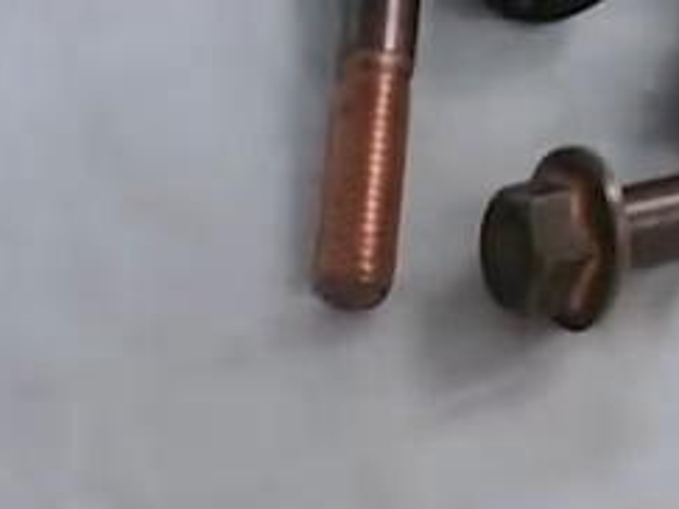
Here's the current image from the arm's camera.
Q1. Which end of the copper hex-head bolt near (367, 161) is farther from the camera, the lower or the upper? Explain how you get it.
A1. Ends: upper (386, 1); lower (349, 309)
Axis, lower to upper (right, down, forward): x=0.08, y=-0.87, z=0.48
Result: upper

